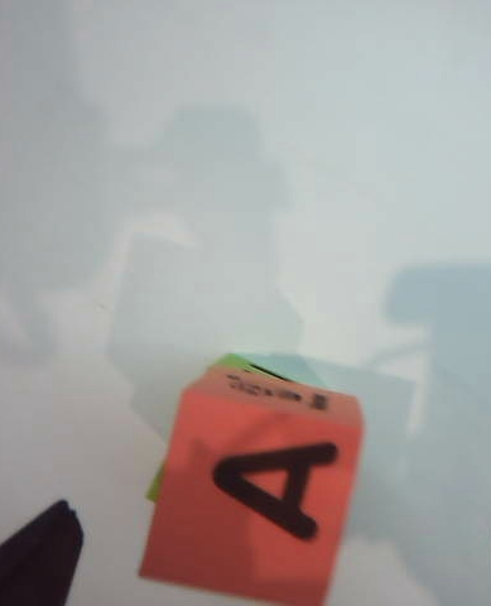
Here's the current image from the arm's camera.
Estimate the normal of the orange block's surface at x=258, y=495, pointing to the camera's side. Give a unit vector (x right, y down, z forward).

(-0.12, 0.03, -0.99)

